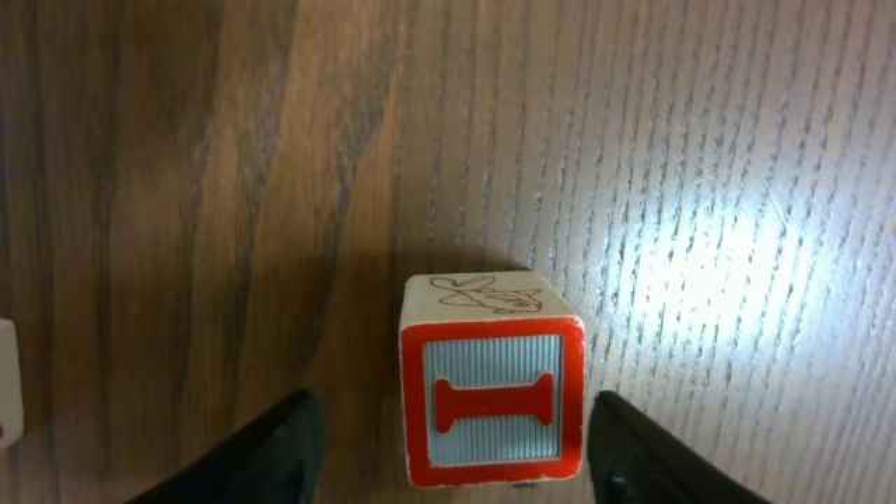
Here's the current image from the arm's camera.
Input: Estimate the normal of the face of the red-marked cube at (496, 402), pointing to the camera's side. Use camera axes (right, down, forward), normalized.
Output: x=0.05, y=0.18, z=-0.98
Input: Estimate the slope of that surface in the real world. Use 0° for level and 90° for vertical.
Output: 1 degree.
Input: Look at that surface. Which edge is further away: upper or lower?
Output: The lower edge.
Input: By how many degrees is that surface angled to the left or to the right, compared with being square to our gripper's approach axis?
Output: To the right by 3 degrees.
